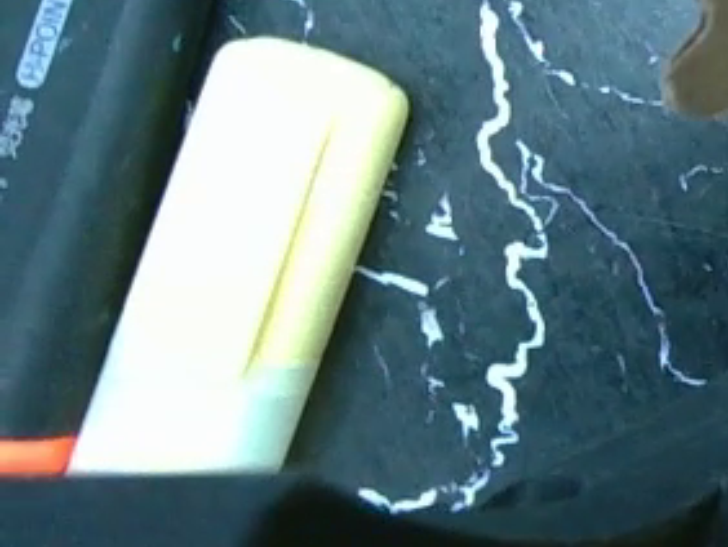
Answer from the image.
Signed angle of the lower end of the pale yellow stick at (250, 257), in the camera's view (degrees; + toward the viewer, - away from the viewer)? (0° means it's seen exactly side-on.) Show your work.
Ends: lower (160, 483); upper (332, 52)
Axis, upper to lower (right, down, forward): (-0.29, 0.92, 0.28)
Result: -17
